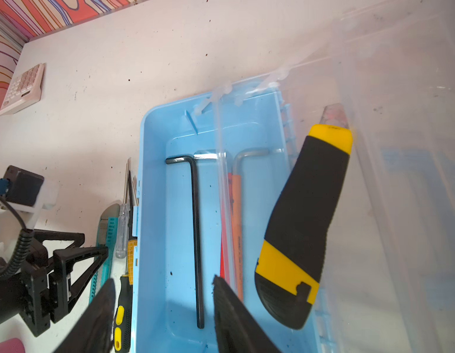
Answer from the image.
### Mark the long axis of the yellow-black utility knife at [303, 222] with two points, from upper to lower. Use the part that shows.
[333, 124] and [274, 319]

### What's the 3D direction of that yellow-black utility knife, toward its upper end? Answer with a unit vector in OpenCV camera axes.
[0.34, -0.90, 0.27]

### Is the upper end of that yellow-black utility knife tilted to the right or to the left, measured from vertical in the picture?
right

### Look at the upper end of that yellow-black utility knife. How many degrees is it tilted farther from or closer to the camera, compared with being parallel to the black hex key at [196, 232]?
8 degrees farther

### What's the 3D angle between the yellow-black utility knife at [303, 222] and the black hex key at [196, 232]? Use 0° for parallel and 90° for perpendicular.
25 degrees

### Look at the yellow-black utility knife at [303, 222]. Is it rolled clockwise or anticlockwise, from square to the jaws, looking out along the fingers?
clockwise

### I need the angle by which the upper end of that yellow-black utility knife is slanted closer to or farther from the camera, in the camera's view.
13 degrees farther

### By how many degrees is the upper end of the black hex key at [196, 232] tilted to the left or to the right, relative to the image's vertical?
2 degrees left

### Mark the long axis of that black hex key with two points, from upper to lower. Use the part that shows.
[193, 153] and [200, 329]

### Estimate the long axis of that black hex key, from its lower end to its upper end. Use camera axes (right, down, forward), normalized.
[-0.09, -0.96, 0.27]

